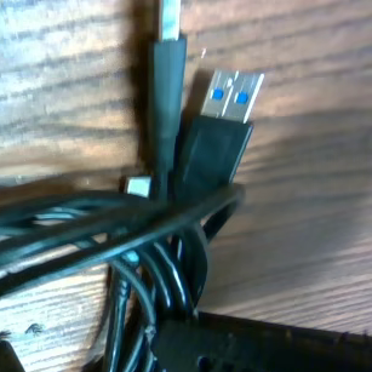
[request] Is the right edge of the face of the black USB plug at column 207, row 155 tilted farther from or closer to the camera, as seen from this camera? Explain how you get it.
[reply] Normal (right, down, forward): x=0.15, y=0.22, z=-0.97
Result: Farther from the camera
